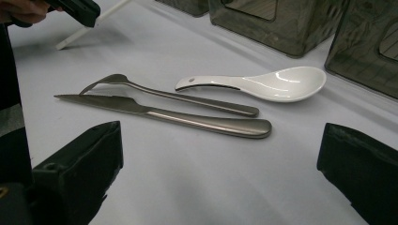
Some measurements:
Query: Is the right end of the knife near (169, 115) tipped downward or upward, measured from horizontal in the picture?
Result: down
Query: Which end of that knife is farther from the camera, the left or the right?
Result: left
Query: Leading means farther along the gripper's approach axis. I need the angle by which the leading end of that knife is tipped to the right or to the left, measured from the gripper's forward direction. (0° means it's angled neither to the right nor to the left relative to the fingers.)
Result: 67° left
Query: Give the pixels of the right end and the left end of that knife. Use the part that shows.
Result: (270, 135) and (55, 92)
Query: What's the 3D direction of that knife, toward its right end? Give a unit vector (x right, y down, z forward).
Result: (0.92, 0.17, -0.35)
